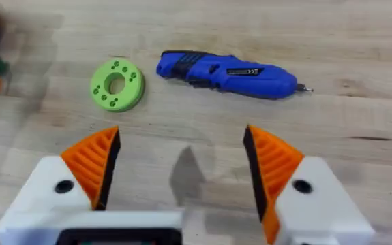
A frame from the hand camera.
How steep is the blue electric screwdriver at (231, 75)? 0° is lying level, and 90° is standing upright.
2°.
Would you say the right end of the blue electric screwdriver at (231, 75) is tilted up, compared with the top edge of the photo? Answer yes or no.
No.
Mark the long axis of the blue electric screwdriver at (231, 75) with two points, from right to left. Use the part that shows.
(312, 90) and (158, 61)
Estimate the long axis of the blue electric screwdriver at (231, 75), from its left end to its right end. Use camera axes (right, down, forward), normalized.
[0.95, 0.24, -0.19]
